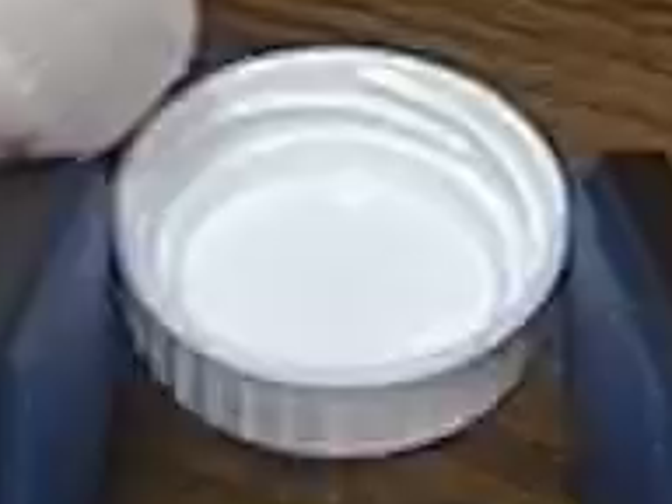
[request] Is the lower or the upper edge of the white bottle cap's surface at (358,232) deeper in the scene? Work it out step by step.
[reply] Normal (right, down, forward): (0.04, -0.52, -0.85)
Result: Upper
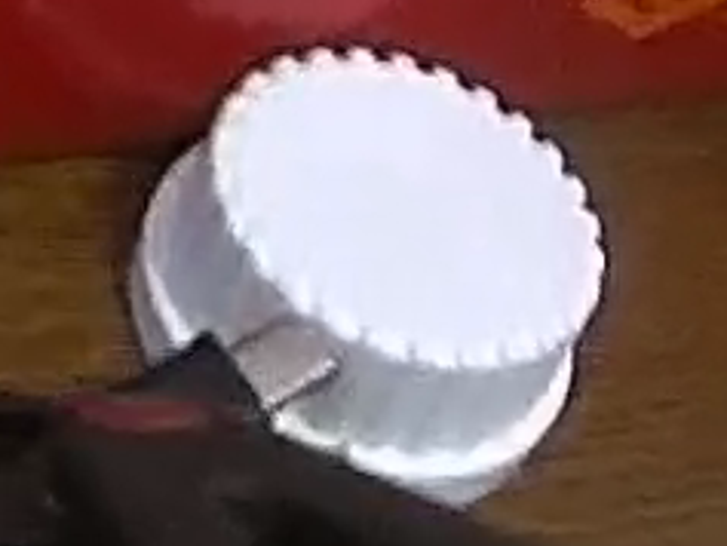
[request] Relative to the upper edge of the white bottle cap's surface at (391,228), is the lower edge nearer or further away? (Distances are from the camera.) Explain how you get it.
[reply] Normal (right, down, forward): (0.40, -0.62, -0.67)
Result: Nearer
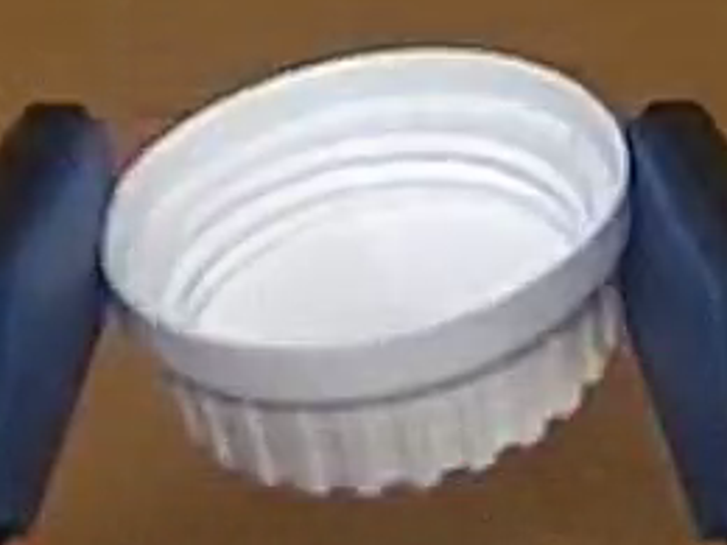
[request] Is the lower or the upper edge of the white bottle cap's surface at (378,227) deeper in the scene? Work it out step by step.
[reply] Normal (right, down, forward): (-0.19, -0.73, -0.65)
Result: Upper
